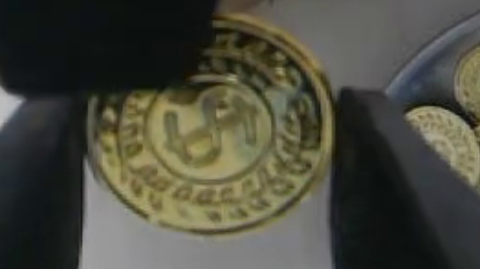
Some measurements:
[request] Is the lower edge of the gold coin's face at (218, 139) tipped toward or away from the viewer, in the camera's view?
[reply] away
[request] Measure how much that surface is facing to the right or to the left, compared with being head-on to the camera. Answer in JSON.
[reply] {"direction": "left", "degrees": 2}
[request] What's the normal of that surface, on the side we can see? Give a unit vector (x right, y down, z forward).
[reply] (-0.01, 0.48, -0.88)
